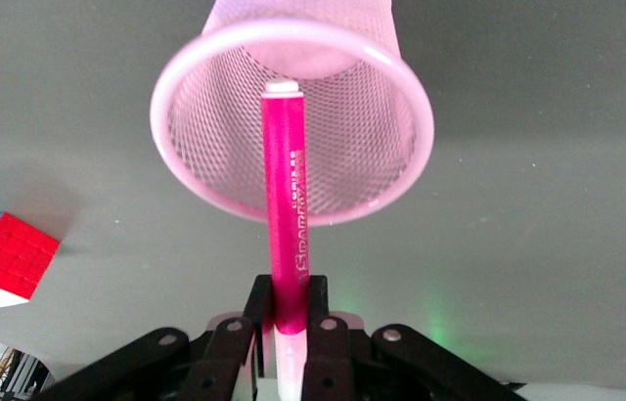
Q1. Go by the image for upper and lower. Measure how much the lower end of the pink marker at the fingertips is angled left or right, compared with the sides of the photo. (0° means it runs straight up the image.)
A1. 2 degrees right

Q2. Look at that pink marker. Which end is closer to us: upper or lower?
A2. Upper

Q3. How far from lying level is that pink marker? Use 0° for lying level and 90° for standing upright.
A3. 30 degrees

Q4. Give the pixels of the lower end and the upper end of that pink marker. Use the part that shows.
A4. [292, 400] and [283, 80]

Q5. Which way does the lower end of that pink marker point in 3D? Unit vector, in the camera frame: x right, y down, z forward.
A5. [0.00, 0.92, 0.40]

